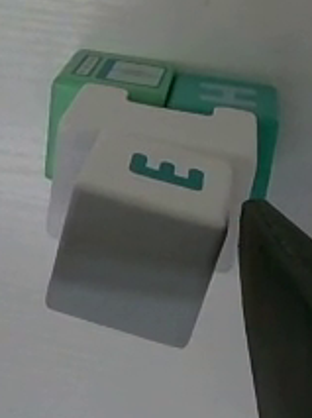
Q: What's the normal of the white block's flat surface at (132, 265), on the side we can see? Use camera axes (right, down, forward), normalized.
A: [-0.11, 0.19, -0.98]
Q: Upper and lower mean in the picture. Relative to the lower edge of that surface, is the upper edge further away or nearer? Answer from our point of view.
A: Nearer.
